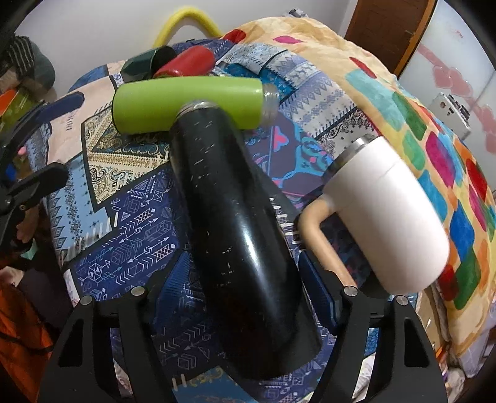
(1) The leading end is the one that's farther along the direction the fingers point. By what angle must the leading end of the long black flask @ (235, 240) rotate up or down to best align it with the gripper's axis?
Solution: turn it 55 deg down
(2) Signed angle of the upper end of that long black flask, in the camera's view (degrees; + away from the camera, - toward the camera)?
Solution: 19
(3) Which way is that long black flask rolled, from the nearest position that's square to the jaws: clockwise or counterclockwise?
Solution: counterclockwise
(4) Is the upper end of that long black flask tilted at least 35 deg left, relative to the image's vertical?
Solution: no
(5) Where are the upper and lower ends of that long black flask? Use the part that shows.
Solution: (194, 102) and (282, 374)
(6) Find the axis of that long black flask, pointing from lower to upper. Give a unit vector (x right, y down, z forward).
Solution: (-0.32, -0.88, 0.34)
